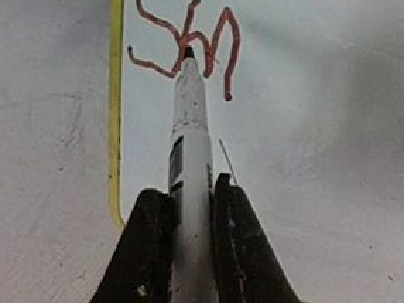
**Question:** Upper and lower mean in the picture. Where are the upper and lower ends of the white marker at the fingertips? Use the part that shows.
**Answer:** <188, 48> and <194, 302>

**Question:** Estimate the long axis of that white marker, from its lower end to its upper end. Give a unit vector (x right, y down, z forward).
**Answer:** [-0.03, -0.63, 0.78]

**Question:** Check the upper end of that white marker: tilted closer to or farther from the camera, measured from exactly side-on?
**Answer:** Farther from the camera.

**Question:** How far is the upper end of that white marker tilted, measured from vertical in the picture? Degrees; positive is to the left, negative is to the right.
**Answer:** 1

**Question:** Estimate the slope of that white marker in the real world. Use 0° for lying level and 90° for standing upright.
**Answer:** 30 degrees.

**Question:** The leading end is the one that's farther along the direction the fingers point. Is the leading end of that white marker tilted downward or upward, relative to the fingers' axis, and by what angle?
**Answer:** Downward by 9 degrees.

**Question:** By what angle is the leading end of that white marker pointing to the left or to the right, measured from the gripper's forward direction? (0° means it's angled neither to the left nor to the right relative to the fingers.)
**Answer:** To the left by 1 degree.

